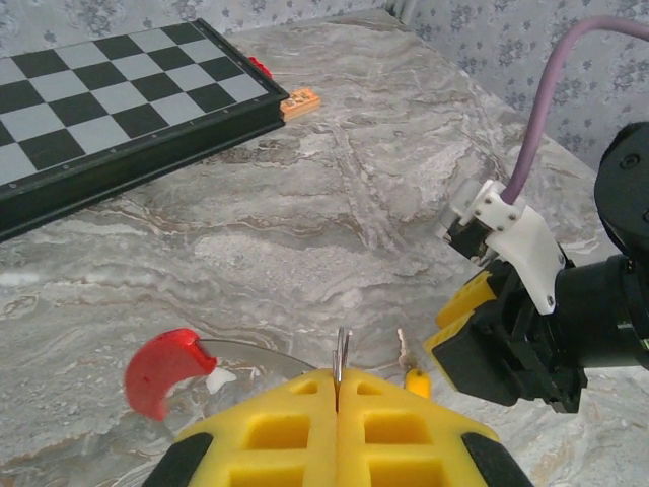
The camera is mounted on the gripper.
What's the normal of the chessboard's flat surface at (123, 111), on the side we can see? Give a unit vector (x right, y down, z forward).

[0.20, -0.57, -0.80]

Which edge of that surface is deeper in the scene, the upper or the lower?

upper

